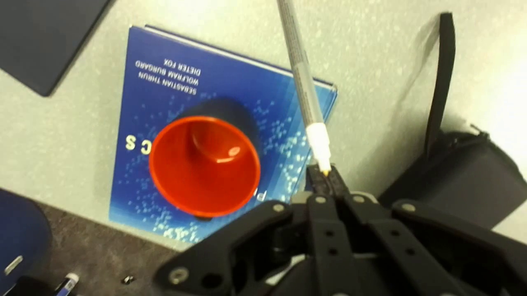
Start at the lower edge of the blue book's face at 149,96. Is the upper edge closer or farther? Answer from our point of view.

closer

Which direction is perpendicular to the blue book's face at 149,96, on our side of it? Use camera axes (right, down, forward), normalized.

x=-0.07, y=0.39, z=-0.92

